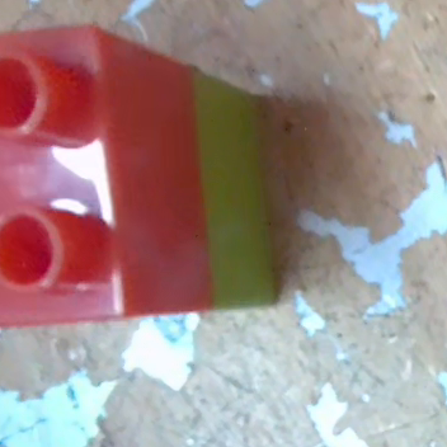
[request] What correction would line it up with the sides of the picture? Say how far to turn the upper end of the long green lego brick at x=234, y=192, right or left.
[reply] Turn it right by 7 degrees
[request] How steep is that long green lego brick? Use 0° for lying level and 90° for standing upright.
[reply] 4 degrees
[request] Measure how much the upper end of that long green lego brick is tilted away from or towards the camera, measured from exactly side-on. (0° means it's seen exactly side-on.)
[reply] Away from the camera by 4 degrees
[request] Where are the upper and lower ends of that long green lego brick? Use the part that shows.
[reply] x=220, y=71 and x=247, y=307
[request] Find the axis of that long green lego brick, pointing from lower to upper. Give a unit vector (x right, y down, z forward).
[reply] (-0.09, -1.00, 0.04)
